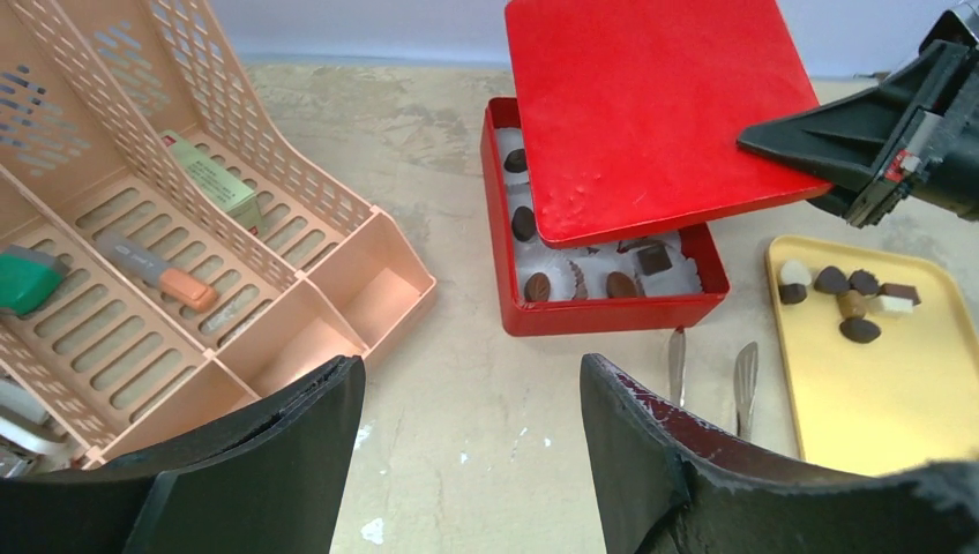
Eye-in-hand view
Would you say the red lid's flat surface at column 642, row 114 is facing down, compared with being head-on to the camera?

No

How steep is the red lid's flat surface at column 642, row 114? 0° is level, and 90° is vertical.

20°

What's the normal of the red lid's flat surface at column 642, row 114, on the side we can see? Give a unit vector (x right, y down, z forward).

x=-0.17, y=-0.32, z=-0.93

